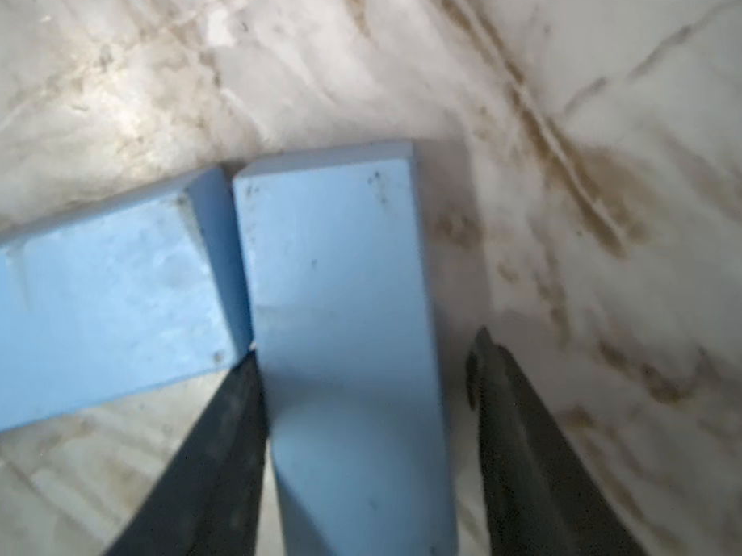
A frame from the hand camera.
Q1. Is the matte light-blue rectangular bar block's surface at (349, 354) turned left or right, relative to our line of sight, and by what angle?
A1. 7° left.

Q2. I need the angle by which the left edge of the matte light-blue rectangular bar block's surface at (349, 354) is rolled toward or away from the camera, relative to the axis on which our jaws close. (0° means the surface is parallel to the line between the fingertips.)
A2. 3° away.

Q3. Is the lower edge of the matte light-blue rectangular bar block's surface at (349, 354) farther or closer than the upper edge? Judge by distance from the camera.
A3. Farther.

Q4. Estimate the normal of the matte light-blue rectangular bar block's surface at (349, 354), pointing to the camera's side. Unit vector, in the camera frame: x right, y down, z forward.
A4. x=-0.07, y=0.38, z=-0.92

